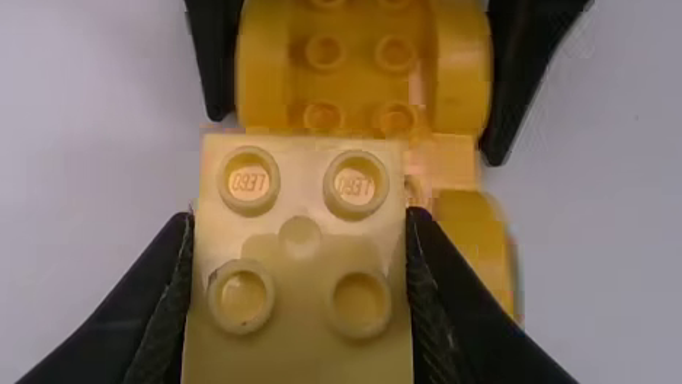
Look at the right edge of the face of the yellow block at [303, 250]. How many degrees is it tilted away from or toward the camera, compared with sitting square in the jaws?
Toward by 2°
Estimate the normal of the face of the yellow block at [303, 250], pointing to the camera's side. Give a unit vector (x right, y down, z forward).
(0.06, -0.11, -0.99)
